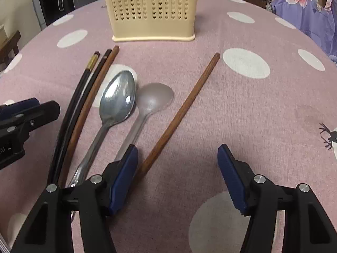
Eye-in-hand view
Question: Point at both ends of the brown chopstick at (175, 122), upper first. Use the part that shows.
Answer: (219, 53) and (130, 189)

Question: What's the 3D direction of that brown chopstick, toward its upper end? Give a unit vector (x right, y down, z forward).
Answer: (0.51, -0.75, 0.42)

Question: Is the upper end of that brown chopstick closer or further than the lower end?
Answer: Further

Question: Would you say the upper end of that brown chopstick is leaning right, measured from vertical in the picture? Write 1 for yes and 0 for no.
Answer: 1

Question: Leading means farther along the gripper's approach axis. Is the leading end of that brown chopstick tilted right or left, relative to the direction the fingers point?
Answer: Right

